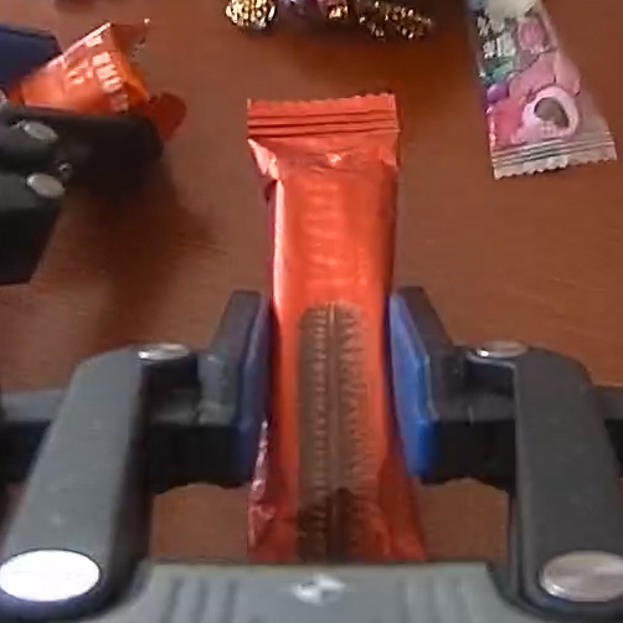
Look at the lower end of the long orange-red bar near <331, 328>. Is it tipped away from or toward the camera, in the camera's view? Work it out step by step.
Ends: lower <330, 562>; upper <332, 92>
Axis, upper to lower (right, down, forward): x=-0.02, y=0.82, z=-0.57
Result: toward
